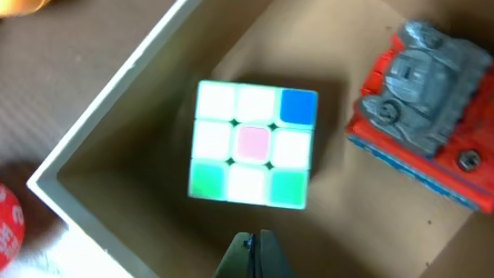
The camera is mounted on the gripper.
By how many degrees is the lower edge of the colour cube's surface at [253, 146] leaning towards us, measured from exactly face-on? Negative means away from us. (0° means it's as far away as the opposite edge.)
-2
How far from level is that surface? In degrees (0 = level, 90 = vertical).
1°
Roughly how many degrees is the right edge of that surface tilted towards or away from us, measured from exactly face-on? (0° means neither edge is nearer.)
towards us by 2°
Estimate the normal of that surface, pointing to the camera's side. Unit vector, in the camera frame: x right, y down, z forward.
(-0.05, 0.02, -1.00)
